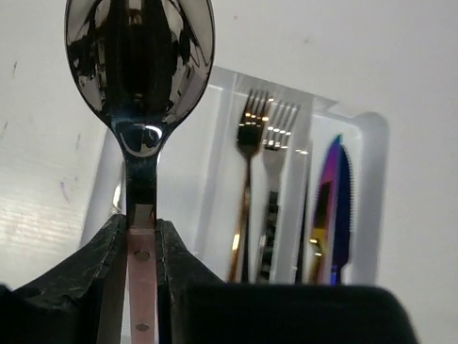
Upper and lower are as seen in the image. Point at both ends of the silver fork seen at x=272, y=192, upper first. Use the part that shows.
x=280, y=102 and x=263, y=283

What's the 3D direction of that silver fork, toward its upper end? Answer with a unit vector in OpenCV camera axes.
x=0.11, y=-0.95, z=0.30

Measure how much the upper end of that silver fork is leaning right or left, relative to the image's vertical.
Right by 5°

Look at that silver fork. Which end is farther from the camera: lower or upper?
The upper end

